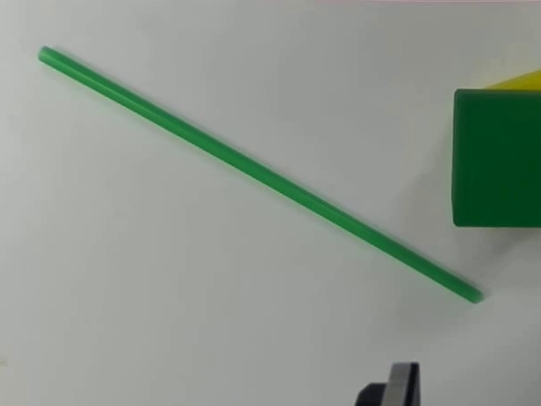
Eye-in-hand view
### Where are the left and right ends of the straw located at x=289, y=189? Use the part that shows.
x=40, y=49 and x=482, y=298

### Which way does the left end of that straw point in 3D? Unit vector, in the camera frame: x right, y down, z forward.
[-0.87, -0.48, 0.11]

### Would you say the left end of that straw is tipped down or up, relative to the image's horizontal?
up

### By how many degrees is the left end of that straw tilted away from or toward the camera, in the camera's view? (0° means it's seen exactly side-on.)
away from the camera by 6°

